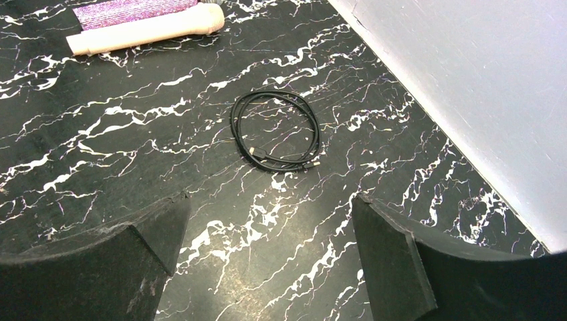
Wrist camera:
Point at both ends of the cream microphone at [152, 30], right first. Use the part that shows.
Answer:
[224, 16] and [69, 46]
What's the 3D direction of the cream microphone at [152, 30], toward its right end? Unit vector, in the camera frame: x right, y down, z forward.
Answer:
x=0.84, y=-0.37, z=0.39
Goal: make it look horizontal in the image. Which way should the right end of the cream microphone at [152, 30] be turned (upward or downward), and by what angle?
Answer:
Turn it 11 deg downward.
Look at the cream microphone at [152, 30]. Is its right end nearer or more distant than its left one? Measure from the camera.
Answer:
More distant.
